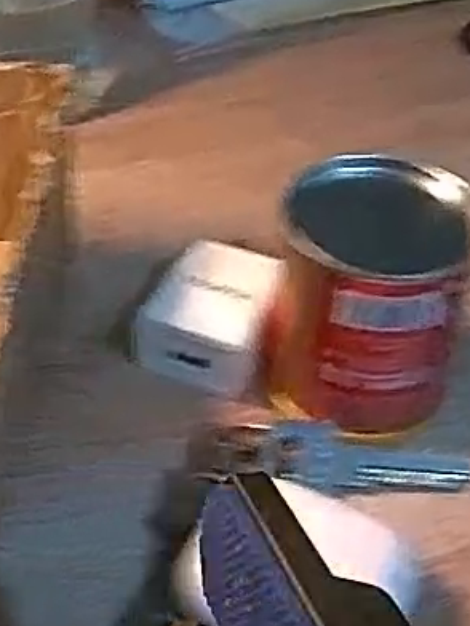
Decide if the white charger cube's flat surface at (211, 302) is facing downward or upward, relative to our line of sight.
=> Upward
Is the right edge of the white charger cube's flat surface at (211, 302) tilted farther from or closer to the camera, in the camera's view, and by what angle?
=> Farther from the camera by 2°
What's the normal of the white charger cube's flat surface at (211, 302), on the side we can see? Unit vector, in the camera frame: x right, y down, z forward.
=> (0.04, -0.73, -0.69)
